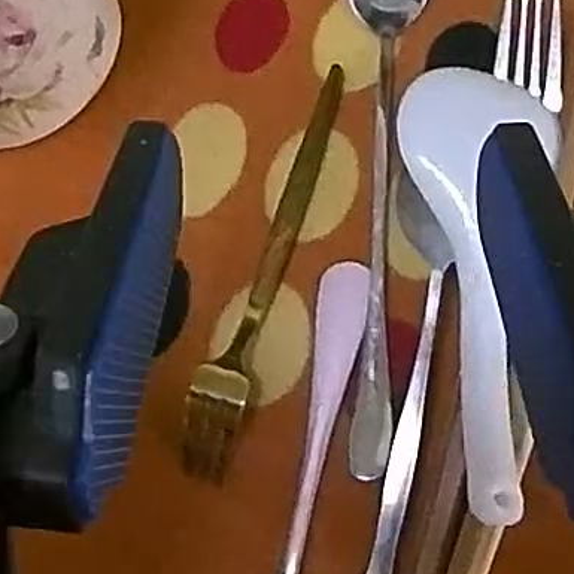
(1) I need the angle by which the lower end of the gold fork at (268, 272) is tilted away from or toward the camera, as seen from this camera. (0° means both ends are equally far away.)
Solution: toward the camera by 14°
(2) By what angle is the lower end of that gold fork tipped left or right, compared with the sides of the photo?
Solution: left by 20°
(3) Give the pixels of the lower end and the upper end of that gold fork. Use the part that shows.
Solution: (191, 474) and (342, 67)
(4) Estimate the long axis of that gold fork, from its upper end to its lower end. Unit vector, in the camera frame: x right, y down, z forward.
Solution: (-0.32, 0.92, -0.22)
